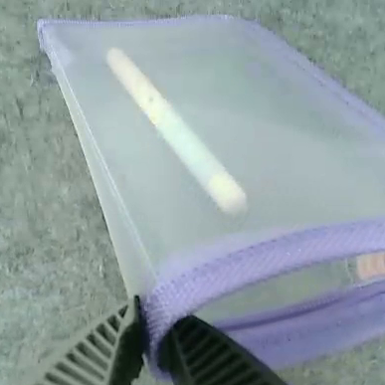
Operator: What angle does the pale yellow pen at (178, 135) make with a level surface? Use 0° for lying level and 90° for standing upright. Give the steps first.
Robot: Ends: lower (241, 212); upper (108, 51)
Axis, upper to lower (right, down, forward): (0.48, 0.62, -0.62)
Up: (0.19, -0.15, -0.97)
Result: 37°.
